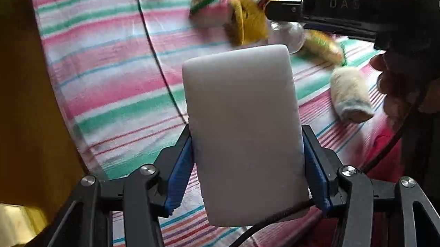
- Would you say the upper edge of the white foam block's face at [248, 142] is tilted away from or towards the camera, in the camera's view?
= Towards the camera
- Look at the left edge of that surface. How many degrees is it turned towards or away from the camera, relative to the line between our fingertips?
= Away from the camera by 5 degrees
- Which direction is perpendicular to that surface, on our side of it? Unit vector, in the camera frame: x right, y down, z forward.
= x=-0.20, y=0.09, z=-0.98
